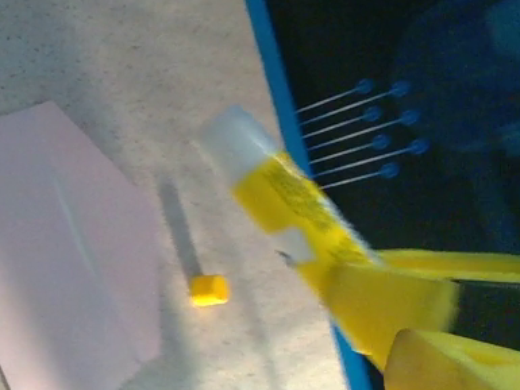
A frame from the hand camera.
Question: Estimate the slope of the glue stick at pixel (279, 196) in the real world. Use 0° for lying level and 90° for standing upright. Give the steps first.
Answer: Ends: upper (216, 117); lower (347, 281)
Axis, lower to upper (right, down, forward): (-0.61, -0.79, 0.01)
Up: (0.82, -0.24, -0.51)
Result: 18 degrees

